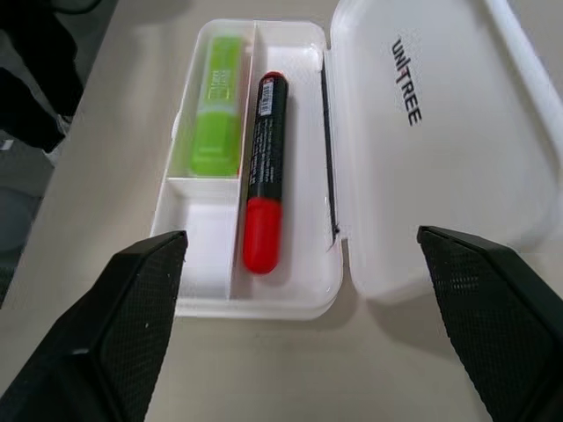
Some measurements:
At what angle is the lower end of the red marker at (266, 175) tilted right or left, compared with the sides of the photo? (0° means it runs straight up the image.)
3° left
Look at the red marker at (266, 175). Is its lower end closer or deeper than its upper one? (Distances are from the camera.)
closer
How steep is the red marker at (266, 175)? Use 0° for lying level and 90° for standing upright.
2°
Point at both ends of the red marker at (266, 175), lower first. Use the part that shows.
(260, 273) and (272, 72)
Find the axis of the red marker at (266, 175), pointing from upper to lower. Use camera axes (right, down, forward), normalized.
x=-0.03, y=0.90, z=-0.44
